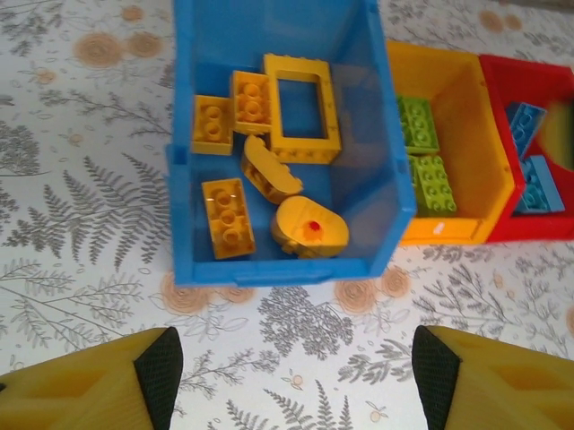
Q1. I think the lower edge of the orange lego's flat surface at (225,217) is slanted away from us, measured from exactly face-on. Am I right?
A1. No

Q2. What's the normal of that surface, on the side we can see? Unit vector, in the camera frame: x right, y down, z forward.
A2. (0.29, -0.24, -0.93)

